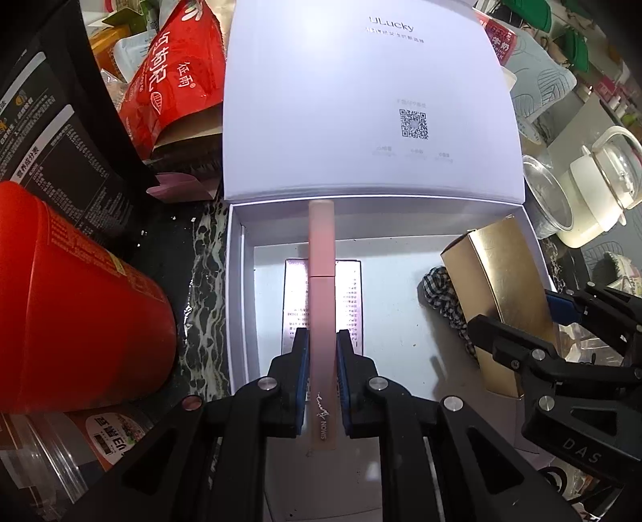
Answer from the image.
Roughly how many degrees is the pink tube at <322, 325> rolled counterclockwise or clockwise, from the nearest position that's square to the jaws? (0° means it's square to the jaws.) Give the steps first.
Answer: Ends: upper <321, 199>; lower <323, 450>
Axis, lower to upper (right, down, forward): x=-0.01, y=-0.99, z=0.17
Fingers: x=-0.02, y=-0.22, z=0.97
Result: Counterclockwise by 1 deg
